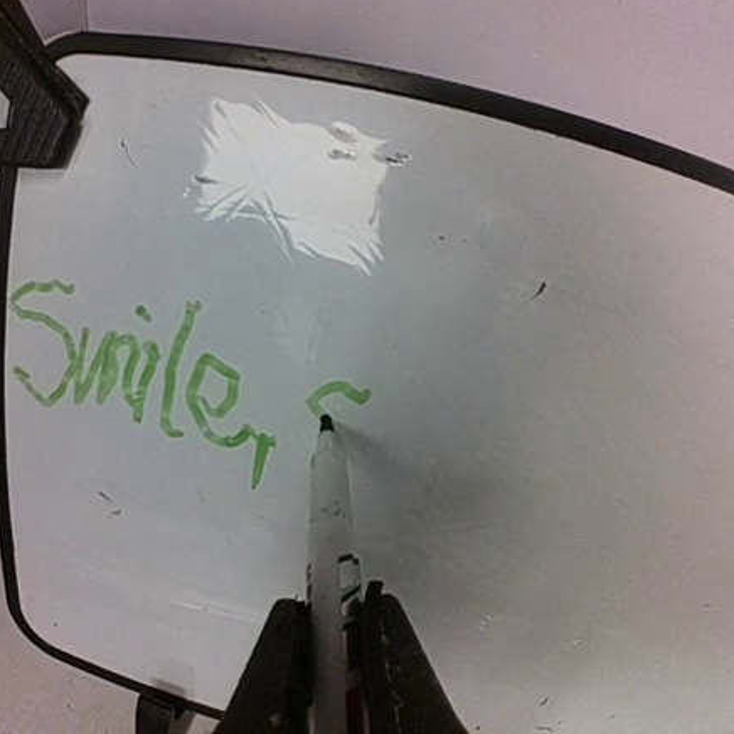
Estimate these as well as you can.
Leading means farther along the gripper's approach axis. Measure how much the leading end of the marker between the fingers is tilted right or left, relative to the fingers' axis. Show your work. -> Ends: upper column 326, row 414; lower column 338, row 733
Axis, lower to upper (right, down, forward): (-0.08, -0.39, 0.92)
Fingers: (-0.06, -0.49, 0.87)
Result: 1° left.
